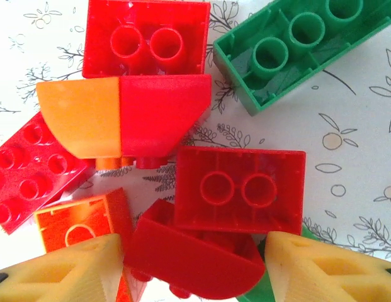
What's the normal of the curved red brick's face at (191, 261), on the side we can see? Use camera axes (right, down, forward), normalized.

(-0.07, 0.06, -1.00)

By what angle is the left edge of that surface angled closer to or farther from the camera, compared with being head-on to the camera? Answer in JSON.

{"direction": "farther", "degrees": 5}

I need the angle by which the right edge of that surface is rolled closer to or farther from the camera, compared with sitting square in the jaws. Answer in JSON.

{"direction": "closer", "degrees": 5}

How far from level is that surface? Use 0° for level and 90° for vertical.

2 degrees.

